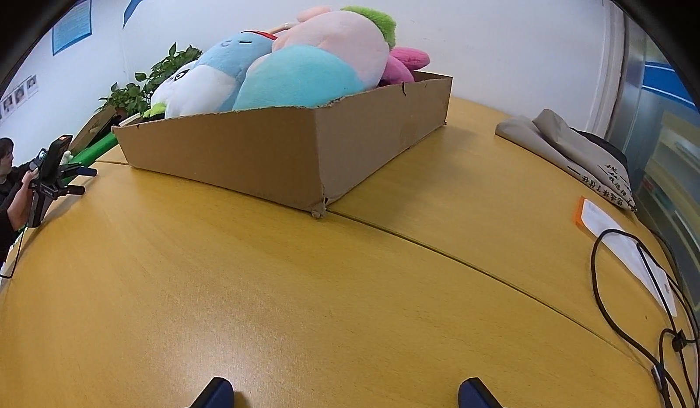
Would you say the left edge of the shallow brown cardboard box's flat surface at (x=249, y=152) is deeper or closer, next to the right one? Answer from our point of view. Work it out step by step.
Normal (right, down, forward): [-0.49, 0.50, -0.71]
Result: Deeper.
